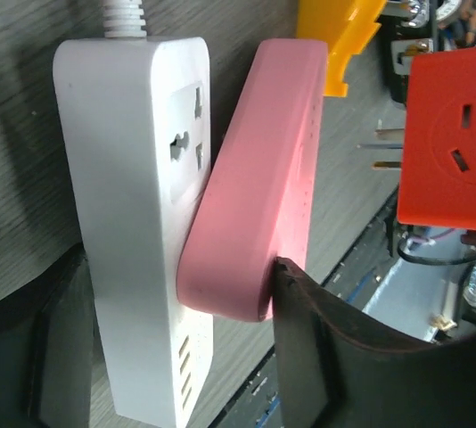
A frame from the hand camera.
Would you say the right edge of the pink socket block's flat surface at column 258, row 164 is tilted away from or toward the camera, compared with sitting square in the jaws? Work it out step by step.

Normal (right, down, forward): (-0.06, -0.47, -0.88)
Line between the fingertips: (0.99, 0.00, 0.11)
Result: Toward the camera

